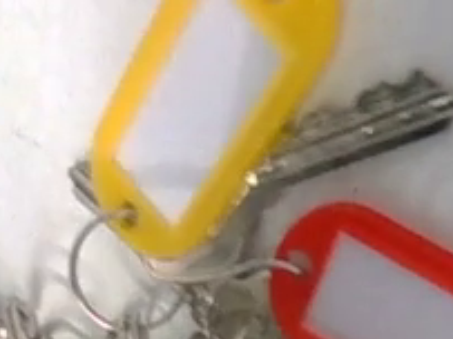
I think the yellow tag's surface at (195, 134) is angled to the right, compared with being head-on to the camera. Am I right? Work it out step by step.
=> Normal (right, down, forward): x=-0.58, y=0.22, z=-0.79
Result: Nope
